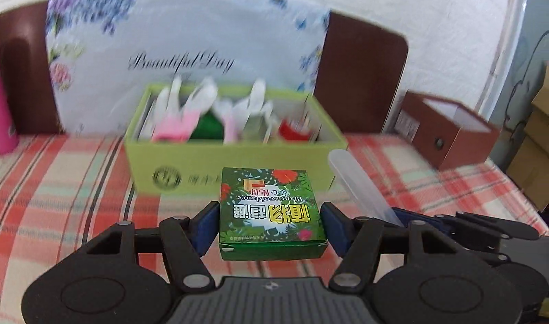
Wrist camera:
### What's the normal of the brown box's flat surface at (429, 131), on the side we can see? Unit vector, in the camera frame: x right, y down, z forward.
[-0.94, 0.05, -0.33]

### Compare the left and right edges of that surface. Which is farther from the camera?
The left edge

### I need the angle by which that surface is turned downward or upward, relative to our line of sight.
0 degrees

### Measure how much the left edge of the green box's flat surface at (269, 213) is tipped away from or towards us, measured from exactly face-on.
Towards us by 7 degrees

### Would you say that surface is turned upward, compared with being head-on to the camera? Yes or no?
Yes

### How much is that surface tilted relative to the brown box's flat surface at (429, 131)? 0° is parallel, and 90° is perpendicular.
85 degrees

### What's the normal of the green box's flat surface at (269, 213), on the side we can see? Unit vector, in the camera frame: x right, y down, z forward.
[0.11, -0.74, -0.67]

